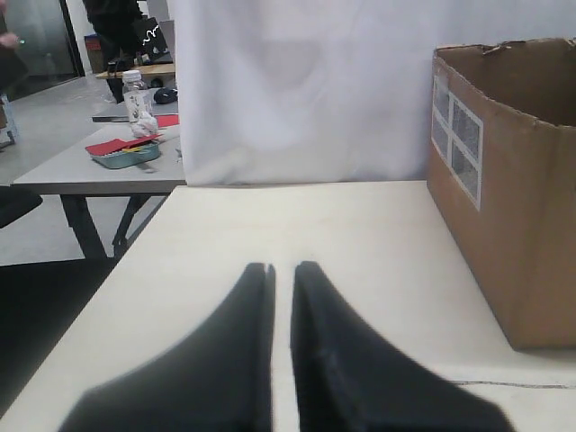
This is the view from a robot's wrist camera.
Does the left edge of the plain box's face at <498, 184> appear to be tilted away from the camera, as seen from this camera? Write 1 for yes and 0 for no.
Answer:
1
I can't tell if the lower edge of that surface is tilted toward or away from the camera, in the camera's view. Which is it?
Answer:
Away
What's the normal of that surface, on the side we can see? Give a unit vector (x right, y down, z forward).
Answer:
(-0.99, 0.08, 0.09)
